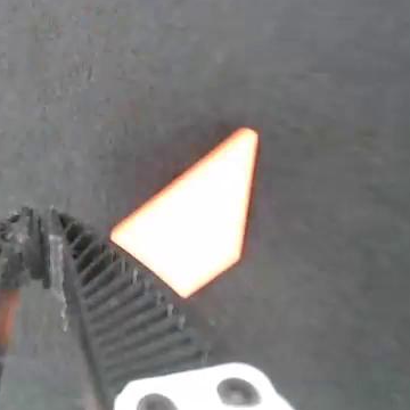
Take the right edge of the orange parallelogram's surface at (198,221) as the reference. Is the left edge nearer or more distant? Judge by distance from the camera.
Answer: nearer
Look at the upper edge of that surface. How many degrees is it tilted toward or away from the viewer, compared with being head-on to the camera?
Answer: 19° toward
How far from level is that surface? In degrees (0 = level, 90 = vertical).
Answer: 5°
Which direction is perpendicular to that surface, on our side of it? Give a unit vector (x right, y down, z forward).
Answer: (0.28, 0.29, -0.92)
